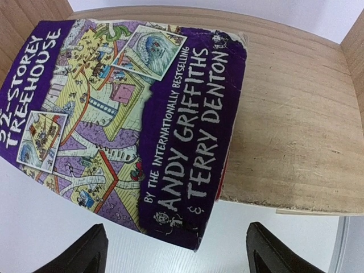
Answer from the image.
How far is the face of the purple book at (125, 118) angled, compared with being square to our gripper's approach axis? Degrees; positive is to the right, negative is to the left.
-6

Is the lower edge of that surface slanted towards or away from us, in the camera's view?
Towards us

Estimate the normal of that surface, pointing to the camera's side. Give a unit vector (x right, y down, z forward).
(-0.06, -0.28, -0.96)

